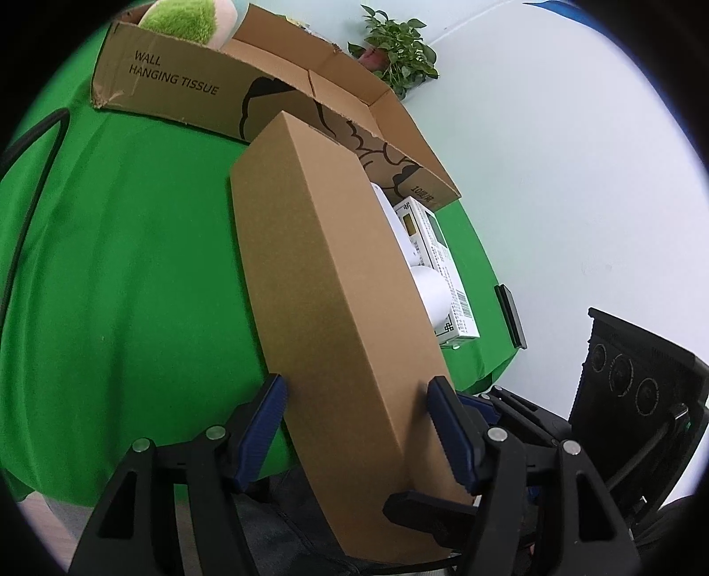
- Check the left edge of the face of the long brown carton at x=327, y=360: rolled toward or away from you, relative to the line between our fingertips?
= away
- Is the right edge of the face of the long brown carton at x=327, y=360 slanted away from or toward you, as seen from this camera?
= toward
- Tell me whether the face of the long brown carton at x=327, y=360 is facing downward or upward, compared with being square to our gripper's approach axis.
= up
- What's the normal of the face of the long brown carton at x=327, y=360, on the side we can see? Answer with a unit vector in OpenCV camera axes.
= [-0.53, -0.13, -0.84]
